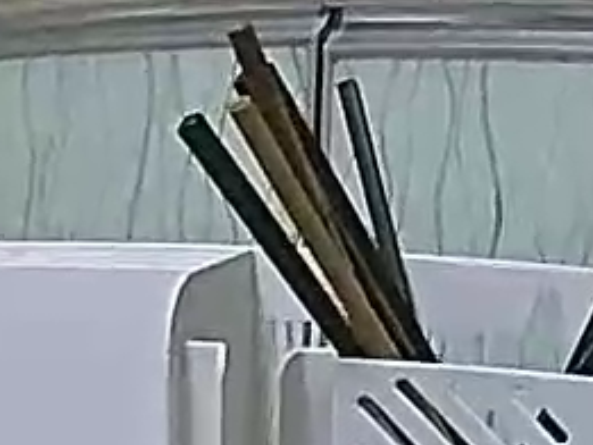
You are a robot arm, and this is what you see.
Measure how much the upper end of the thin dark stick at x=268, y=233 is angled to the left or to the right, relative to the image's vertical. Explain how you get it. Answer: Ends: upper x=185, y=115; lower x=352, y=352
Result: left by 35 degrees
